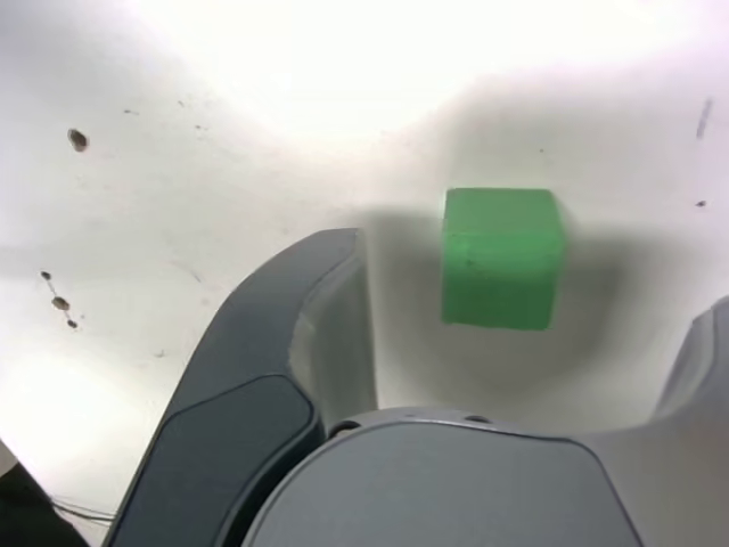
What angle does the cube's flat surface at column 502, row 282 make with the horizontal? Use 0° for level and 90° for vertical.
3 deg
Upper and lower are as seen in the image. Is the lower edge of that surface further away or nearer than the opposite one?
further away
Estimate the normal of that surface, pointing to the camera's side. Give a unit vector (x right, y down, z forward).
[-0.18, 0.51, -0.84]
